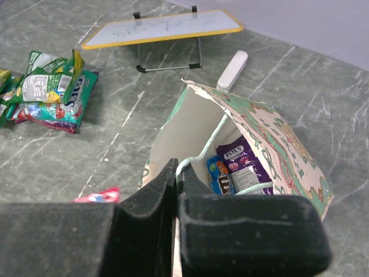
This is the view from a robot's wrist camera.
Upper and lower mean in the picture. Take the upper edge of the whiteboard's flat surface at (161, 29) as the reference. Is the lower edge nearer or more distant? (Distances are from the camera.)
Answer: nearer
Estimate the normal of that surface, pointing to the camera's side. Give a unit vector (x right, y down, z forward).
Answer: [-0.10, -0.78, -0.61]
